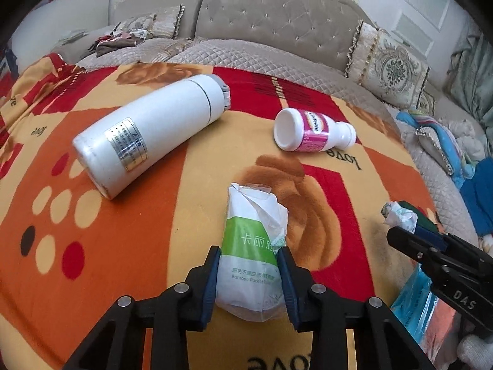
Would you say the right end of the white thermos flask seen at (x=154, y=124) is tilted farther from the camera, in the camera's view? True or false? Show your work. Ends: right (x=227, y=86); left (x=88, y=174)
Axis, left to right (right, down, forward): [0.52, -0.61, 0.60]
Result: True.
